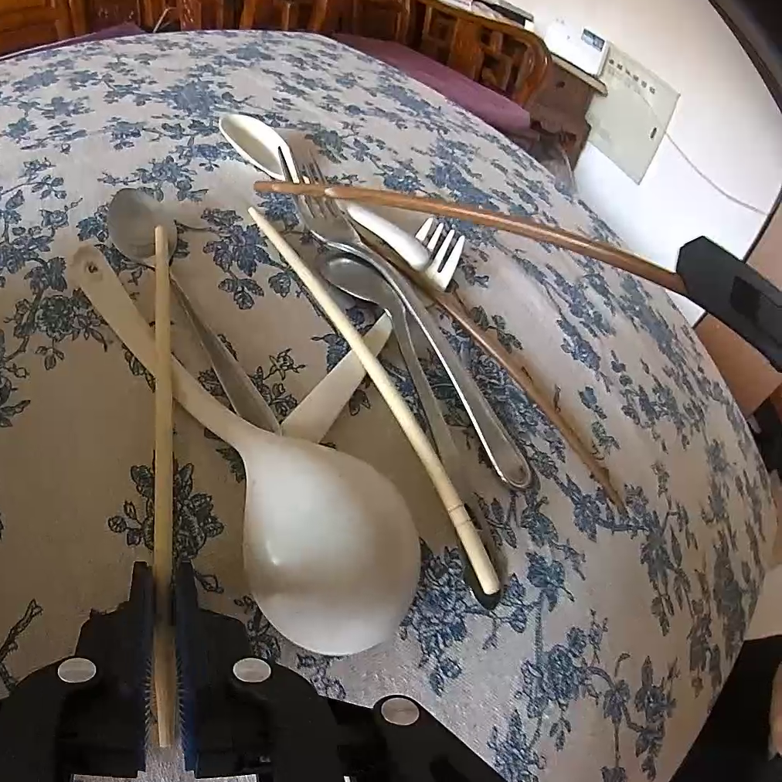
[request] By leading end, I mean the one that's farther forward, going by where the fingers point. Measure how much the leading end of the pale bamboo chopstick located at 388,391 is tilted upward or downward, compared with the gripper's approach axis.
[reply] Up by 43°.
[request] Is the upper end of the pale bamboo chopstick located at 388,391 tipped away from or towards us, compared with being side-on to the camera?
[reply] Away.
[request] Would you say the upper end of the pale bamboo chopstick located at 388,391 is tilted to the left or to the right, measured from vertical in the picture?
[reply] Left.
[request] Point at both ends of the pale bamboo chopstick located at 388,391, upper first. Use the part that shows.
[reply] 250,208 and 495,593
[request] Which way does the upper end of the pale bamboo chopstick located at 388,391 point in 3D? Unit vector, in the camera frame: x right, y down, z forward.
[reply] (-0.50, -0.75, 0.43)
